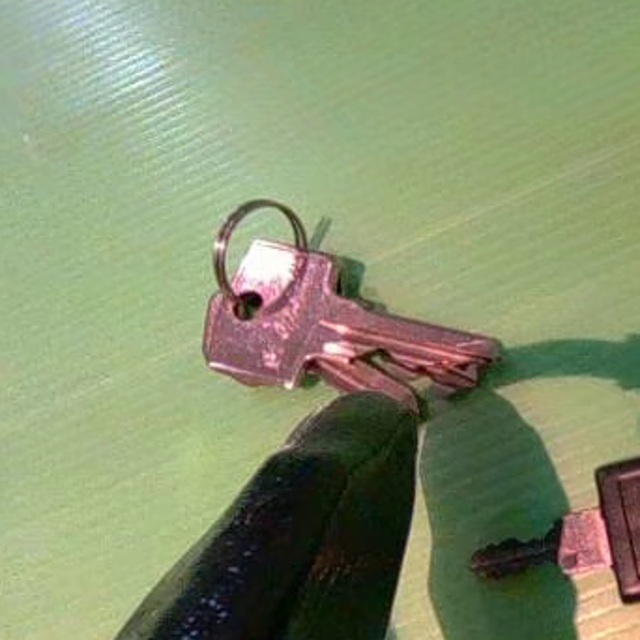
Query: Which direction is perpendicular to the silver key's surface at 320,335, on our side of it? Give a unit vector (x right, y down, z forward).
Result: x=-0.44, y=-0.22, z=-0.87
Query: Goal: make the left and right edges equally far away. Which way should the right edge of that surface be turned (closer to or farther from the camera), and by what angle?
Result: Turn it farther from the camera by 26°
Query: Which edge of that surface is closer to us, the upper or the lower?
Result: Lower
